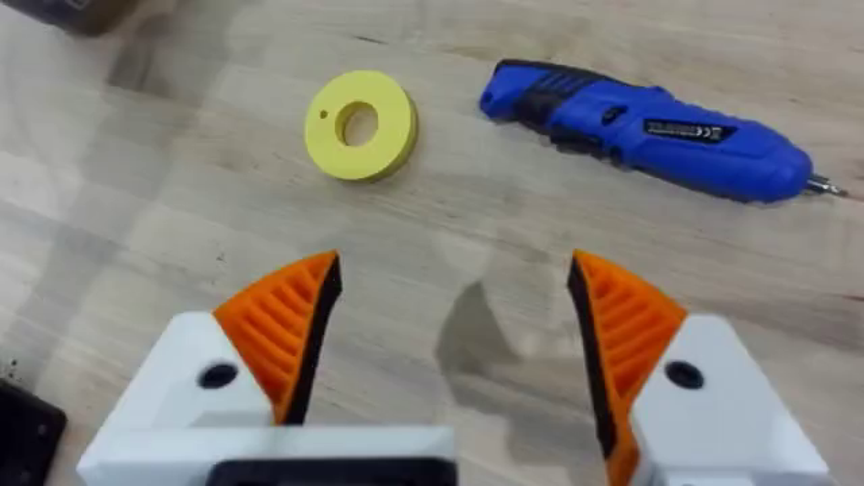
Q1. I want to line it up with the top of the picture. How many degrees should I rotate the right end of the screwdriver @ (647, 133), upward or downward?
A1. Turn it 18° up.

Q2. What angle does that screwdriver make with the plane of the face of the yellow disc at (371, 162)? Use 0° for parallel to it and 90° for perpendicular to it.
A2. 2°.

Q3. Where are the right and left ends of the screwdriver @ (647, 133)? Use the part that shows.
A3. (845, 197) and (486, 81)

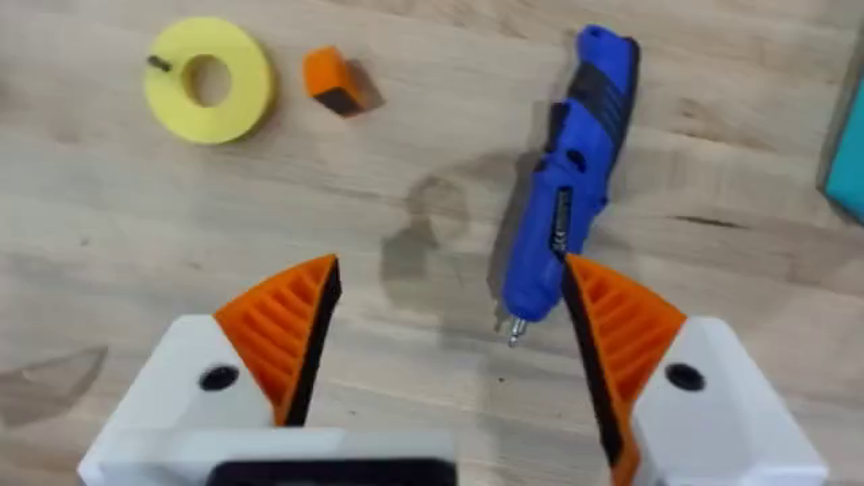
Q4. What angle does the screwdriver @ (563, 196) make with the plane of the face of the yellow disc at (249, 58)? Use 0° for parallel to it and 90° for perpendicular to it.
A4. 4°.

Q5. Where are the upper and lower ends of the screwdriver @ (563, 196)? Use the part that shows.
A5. (623, 32) and (508, 345)

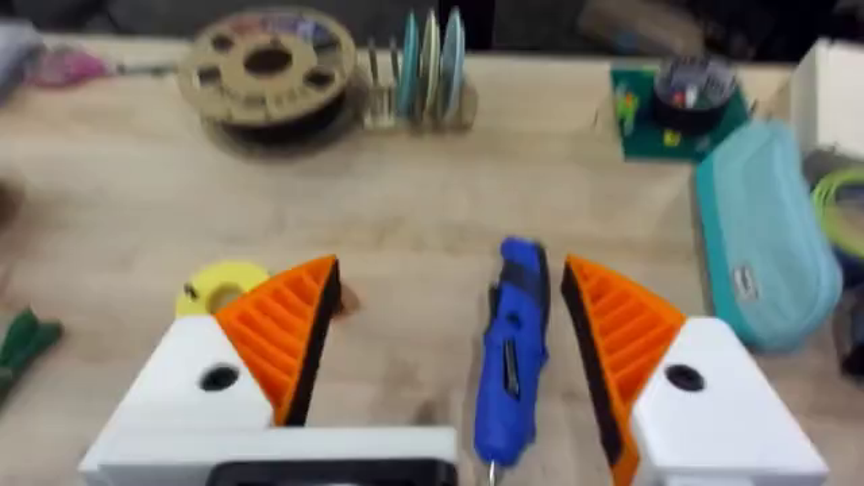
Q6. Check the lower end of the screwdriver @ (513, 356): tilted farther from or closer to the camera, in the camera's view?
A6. Closer.

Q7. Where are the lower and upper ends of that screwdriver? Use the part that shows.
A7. (496, 485) and (530, 239)

